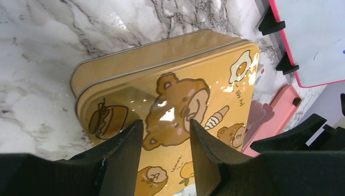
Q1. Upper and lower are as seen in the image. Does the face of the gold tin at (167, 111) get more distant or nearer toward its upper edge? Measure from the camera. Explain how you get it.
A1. Normal (right, down, forward): x=0.47, y=0.46, z=-0.75
Result: nearer

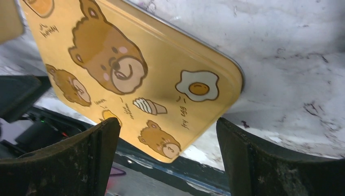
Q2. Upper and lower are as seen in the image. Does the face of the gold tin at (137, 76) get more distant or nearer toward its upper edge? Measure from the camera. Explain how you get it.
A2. Normal (right, down, forward): x=-0.42, y=0.65, z=-0.63
Result: nearer

